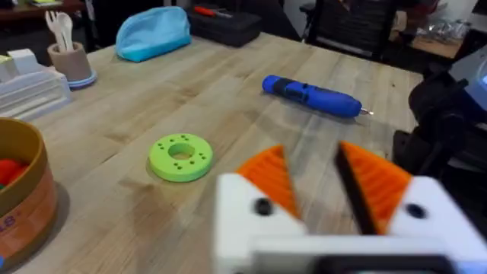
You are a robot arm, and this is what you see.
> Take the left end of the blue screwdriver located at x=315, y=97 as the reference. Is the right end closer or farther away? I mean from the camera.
closer
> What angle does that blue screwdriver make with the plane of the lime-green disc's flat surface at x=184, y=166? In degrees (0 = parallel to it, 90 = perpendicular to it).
2 degrees
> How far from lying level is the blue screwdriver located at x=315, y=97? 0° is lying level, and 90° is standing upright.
2 degrees
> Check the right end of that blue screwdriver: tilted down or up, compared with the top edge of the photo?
down
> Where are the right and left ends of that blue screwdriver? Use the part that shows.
x=372, y=114 and x=263, y=81
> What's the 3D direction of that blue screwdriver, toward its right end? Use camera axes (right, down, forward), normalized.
x=0.88, y=0.35, z=-0.33
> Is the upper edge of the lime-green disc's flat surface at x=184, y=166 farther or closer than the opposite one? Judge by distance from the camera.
farther
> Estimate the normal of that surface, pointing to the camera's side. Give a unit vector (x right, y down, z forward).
x=0.12, y=-0.77, z=-0.63
